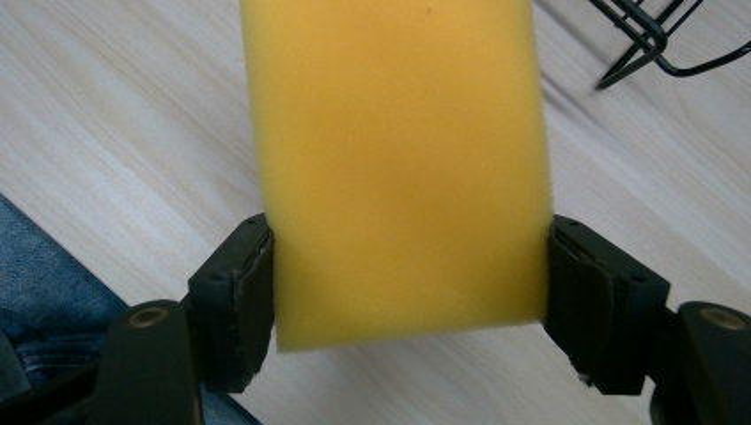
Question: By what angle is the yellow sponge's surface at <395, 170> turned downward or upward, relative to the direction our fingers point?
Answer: 17° upward

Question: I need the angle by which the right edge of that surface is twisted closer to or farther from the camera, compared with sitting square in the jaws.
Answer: 0°

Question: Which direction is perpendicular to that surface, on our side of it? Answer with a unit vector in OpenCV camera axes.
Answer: x=0.01, y=0.02, z=-1.00

